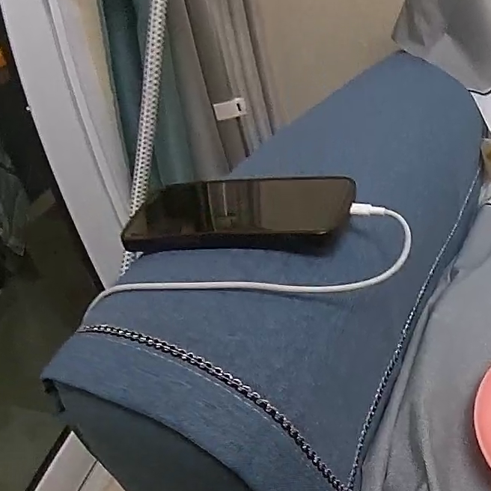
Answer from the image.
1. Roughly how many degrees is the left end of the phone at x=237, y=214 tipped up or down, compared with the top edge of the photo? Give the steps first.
Ends: left x=121, y=228; right x=355, y=207
Result: 5 degrees down.
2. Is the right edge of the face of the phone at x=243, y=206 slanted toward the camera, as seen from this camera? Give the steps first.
Normal (right, down, forward): [-0.21, -0.81, -0.54]
Result: Yes.
